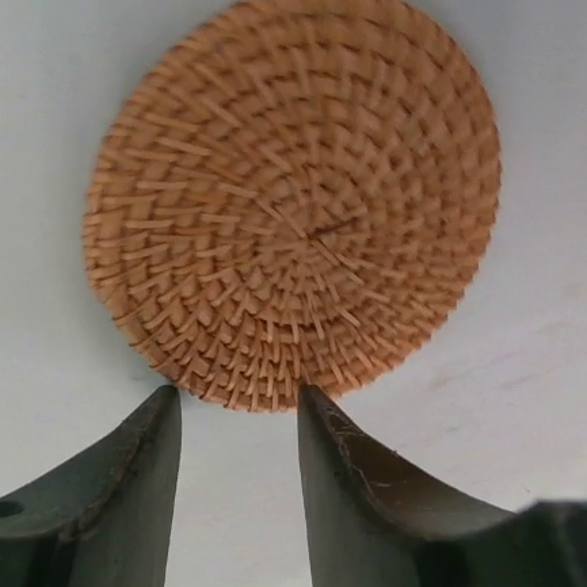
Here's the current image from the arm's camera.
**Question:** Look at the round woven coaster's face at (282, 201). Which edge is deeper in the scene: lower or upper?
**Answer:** the lower edge

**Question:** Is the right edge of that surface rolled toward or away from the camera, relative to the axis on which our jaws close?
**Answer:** away from the camera

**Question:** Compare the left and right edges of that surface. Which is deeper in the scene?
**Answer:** the right edge

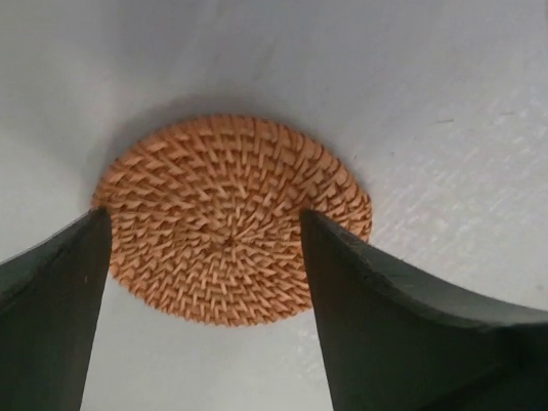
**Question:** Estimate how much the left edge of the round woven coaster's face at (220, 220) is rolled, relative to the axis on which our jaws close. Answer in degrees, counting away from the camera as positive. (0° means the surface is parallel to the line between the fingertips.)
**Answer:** 2

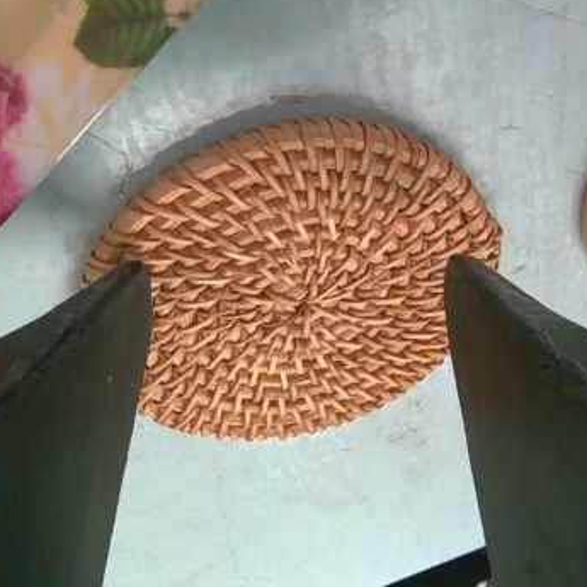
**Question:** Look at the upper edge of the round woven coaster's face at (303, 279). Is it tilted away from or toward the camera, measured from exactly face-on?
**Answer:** toward the camera

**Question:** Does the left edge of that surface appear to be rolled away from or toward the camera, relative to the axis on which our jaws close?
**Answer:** toward the camera

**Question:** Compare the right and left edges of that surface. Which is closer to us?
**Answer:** the left edge

